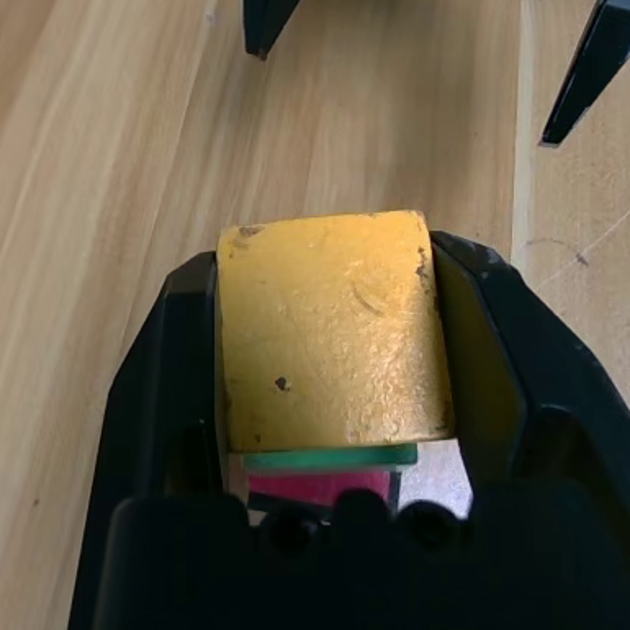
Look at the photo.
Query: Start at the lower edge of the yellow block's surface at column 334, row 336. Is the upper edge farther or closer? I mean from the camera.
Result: farther
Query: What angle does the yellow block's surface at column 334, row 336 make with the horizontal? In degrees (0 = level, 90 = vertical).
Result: 3°
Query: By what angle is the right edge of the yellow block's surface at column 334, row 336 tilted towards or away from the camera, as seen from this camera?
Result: 3° away from the camera
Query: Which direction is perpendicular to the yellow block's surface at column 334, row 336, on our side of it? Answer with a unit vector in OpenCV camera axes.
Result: [0.01, -0.20, -0.98]
